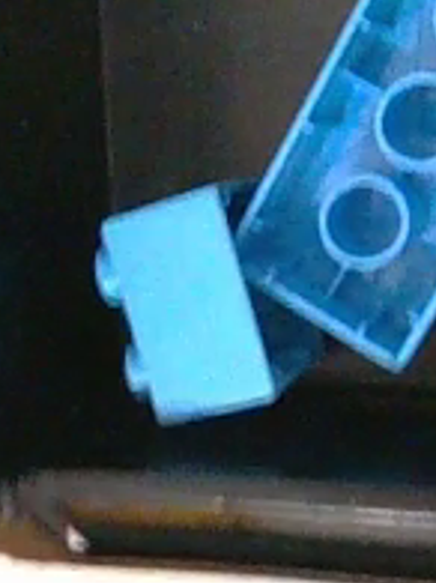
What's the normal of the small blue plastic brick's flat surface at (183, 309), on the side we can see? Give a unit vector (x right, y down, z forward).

[-0.30, 0.10, -0.95]

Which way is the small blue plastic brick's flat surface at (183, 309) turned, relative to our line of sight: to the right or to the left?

to the left

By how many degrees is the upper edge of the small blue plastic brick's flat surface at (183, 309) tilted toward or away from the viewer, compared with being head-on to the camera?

7 degrees toward the viewer

